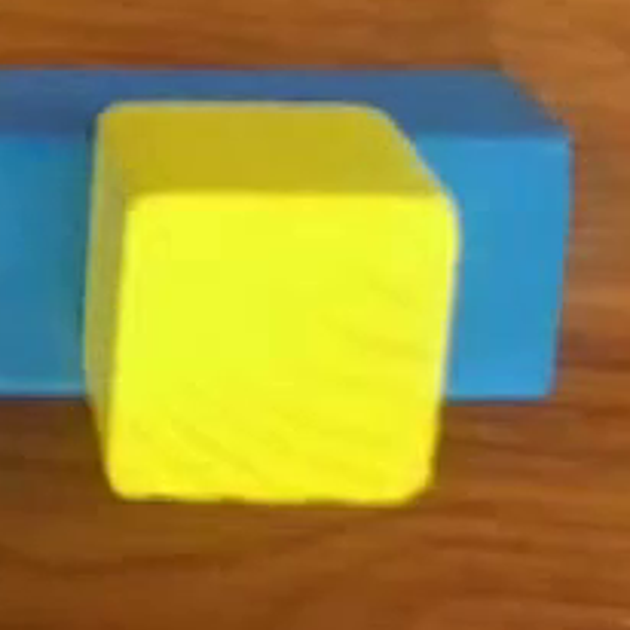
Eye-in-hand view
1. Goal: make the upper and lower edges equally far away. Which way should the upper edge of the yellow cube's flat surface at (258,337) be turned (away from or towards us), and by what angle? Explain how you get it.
Normal (right, down, forward): (0.10, 0.43, -0.90)
Result: Turn it away from us by 26 deg.
